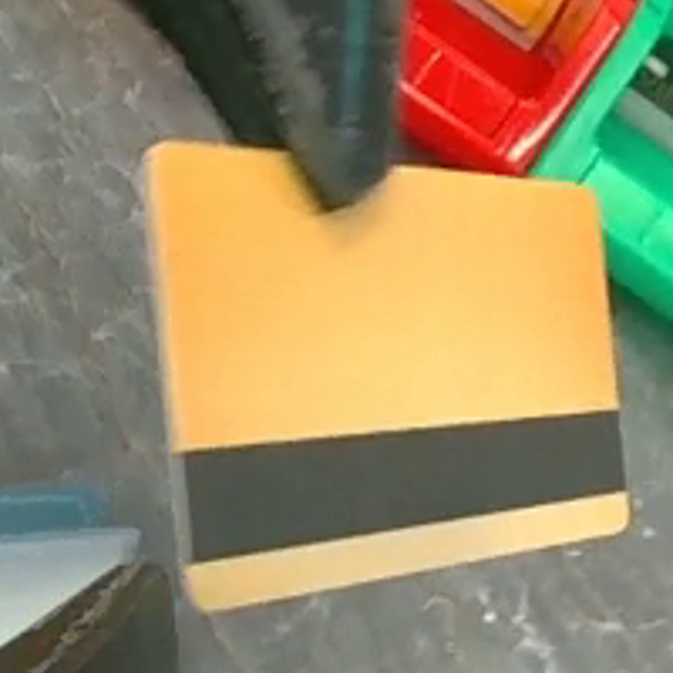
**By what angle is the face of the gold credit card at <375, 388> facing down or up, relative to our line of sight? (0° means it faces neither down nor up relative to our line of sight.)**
6° up

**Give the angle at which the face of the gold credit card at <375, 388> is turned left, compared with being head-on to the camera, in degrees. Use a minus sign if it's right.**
-43

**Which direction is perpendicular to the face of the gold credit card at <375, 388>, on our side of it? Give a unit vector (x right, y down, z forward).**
(0.66, -0.11, -0.74)

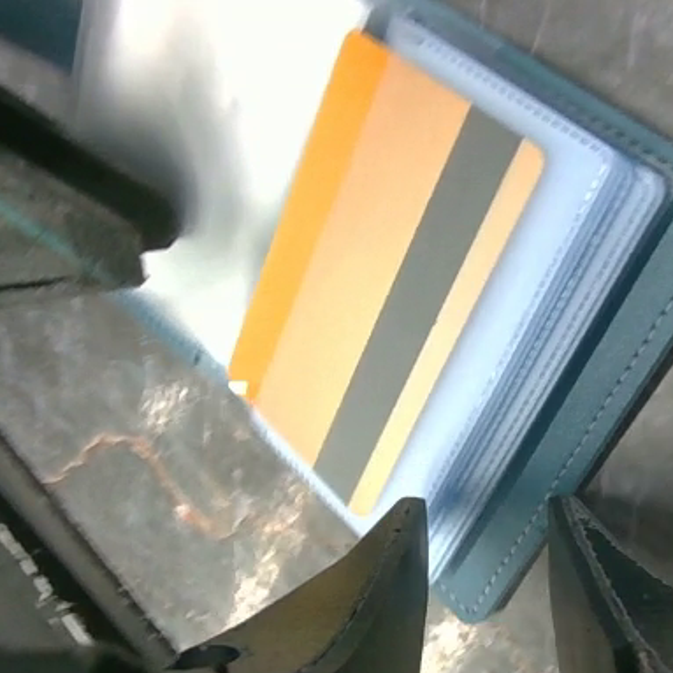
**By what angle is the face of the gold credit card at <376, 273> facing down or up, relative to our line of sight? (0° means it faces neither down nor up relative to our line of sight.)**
1° down

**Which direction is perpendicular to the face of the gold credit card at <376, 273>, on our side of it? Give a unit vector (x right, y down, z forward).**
(-0.70, 0.08, -0.71)

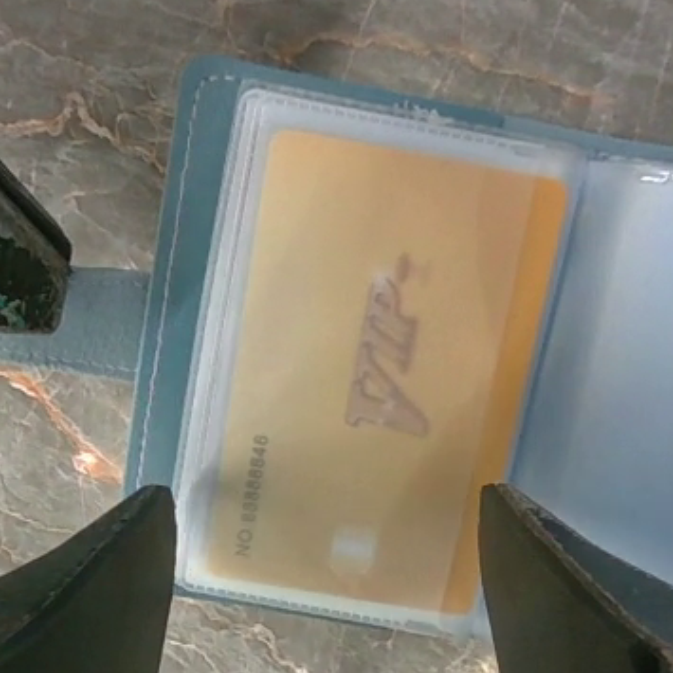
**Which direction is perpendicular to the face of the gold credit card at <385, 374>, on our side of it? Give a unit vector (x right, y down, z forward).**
(-0.01, 0.17, -0.99)

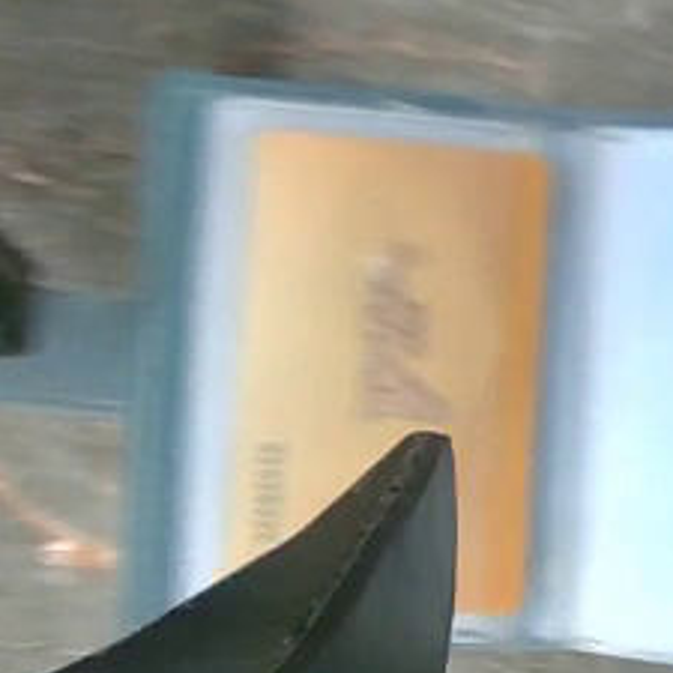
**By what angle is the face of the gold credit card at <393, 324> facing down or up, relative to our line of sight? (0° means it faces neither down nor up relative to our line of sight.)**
2° down

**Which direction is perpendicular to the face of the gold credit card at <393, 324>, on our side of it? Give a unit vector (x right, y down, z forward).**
(0.04, 0.04, -1.00)

